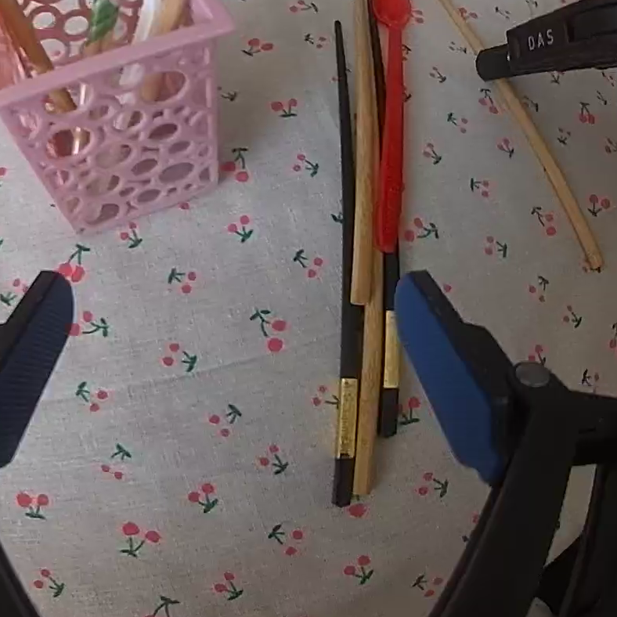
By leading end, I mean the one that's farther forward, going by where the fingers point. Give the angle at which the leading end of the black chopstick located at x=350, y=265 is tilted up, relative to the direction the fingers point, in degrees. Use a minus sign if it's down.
41

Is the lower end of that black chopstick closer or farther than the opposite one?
closer

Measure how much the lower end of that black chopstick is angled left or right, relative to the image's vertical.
right by 1°

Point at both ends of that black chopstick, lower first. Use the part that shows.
x=342, y=506 and x=337, y=20

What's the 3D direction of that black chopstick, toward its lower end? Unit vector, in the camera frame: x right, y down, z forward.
x=-0.02, y=0.96, z=-0.27

